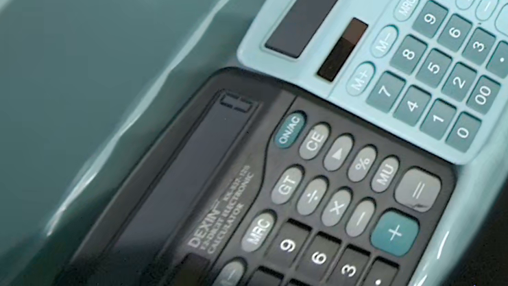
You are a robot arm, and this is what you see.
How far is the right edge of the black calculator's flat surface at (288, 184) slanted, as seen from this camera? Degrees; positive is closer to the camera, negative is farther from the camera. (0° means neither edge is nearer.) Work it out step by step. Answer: Normal (right, down, forward): (-0.30, 0.26, -0.92)
Result: 15
